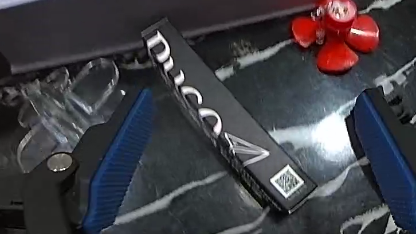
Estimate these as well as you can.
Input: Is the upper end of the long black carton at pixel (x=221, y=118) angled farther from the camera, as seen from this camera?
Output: yes
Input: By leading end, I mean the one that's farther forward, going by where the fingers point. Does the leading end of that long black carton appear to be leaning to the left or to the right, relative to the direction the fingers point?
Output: to the left
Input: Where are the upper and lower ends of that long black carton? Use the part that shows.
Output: (x=148, y=27) and (x=300, y=204)
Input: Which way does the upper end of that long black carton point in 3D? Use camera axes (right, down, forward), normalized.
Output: [-0.60, -0.74, 0.30]
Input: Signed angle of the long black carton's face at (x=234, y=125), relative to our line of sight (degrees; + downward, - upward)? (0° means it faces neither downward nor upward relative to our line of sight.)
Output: -19
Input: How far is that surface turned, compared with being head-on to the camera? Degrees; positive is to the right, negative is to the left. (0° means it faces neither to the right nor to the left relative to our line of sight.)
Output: 0
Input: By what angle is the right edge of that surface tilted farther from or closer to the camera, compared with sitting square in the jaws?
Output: 2 degrees farther from the camera
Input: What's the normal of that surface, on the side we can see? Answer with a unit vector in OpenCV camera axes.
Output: [-0.06, -0.35, -0.94]
